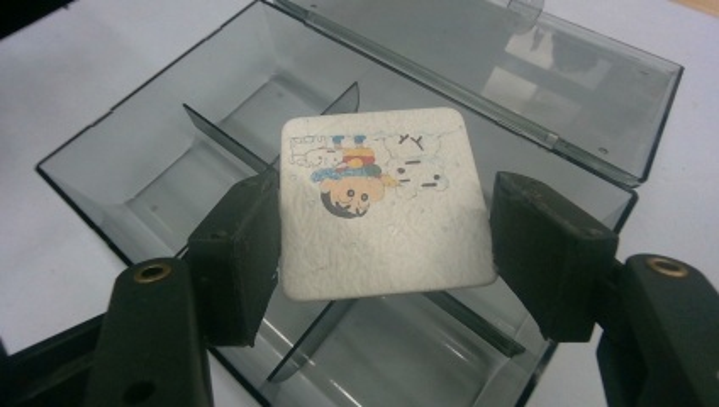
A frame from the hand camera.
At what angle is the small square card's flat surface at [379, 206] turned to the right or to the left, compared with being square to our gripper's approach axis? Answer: left by 3 degrees
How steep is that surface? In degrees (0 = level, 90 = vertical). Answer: 11 degrees
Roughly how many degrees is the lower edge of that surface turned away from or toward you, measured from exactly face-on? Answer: toward by 16 degrees
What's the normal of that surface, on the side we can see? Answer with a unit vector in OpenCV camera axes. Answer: (-0.03, -0.28, -0.96)
